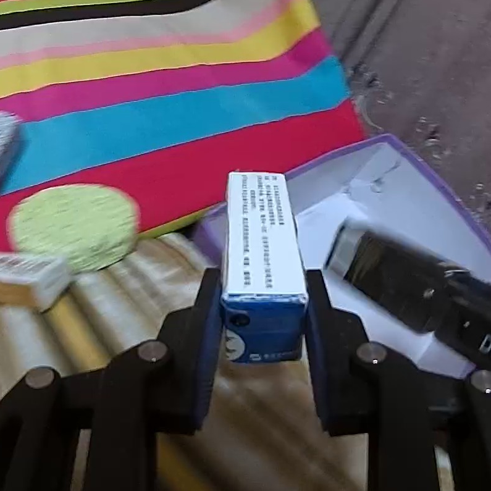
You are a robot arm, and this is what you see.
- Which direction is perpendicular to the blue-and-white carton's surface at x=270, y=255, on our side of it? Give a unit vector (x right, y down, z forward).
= (0.03, -0.76, -0.65)
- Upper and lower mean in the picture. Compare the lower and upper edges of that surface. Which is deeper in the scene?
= upper
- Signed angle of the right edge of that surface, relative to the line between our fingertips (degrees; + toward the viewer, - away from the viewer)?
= -3
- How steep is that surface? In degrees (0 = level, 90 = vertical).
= 24 deg
